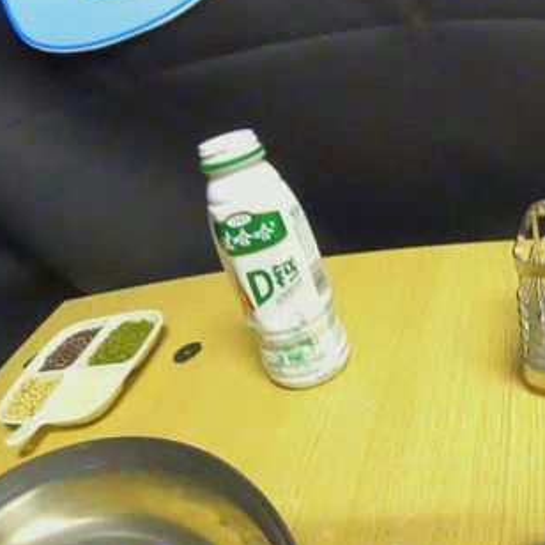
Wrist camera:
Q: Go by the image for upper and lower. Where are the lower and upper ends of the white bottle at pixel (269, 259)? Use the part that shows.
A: (316, 385) and (226, 133)
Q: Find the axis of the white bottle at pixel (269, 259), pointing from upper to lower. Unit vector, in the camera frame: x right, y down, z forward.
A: x=0.30, y=0.92, z=0.27
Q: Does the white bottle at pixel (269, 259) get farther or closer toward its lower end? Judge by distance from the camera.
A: farther
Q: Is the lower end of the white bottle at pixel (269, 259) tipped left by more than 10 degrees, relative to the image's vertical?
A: no
